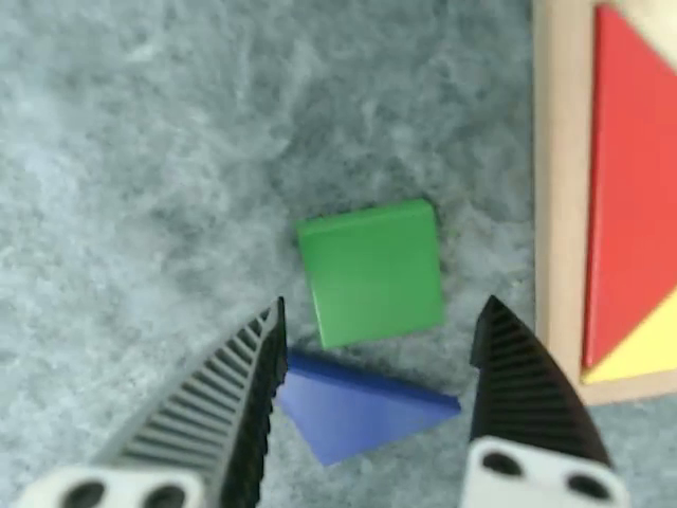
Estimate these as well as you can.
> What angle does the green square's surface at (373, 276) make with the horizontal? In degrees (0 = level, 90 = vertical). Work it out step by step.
Normal (right, down, forward): [0.05, 0.37, -0.93]
Up: [0.03, 0.38, -0.92]
Result: 1 degree
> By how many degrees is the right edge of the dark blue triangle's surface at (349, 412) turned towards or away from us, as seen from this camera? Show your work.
Normal (right, down, forward): [0.04, 0.39, -0.92]
Result: Away by 5 degrees
